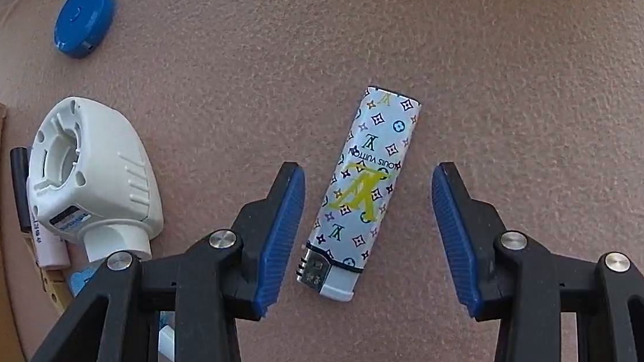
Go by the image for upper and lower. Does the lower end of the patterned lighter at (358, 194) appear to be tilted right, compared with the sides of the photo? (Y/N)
N

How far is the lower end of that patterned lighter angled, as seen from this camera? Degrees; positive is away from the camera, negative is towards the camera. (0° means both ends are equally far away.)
1

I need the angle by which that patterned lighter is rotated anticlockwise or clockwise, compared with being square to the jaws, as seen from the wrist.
23 deg clockwise

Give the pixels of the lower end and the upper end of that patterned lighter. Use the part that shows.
(321, 294) and (394, 92)

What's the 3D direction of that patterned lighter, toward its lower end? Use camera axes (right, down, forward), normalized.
x=-0.35, y=0.94, z=0.02

